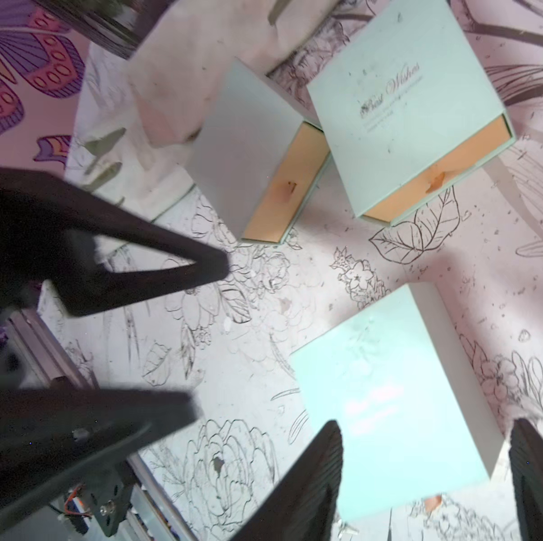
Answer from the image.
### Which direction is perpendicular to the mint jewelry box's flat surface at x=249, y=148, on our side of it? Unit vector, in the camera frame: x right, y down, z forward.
[-0.78, -0.02, -0.63]

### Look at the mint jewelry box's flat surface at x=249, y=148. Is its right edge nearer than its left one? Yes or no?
Yes.

